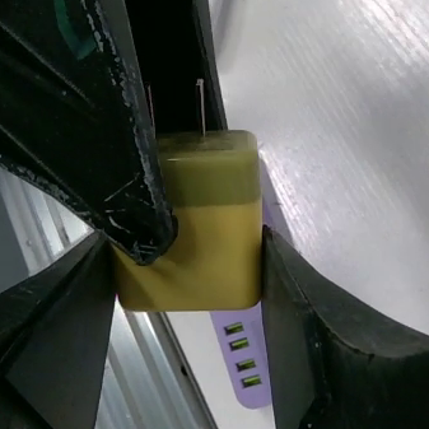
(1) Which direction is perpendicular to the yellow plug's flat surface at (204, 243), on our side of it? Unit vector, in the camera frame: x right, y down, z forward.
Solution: x=0.02, y=0.33, z=-0.94
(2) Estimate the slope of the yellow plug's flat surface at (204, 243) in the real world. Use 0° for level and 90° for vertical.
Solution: 35°
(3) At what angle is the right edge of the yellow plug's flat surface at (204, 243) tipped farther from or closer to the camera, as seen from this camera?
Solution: 0°
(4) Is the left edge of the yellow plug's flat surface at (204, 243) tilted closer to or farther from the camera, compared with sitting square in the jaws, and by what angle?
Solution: closer to the camera by 1°
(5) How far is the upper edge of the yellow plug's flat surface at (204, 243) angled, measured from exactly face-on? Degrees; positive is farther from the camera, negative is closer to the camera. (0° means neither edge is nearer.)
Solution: -22
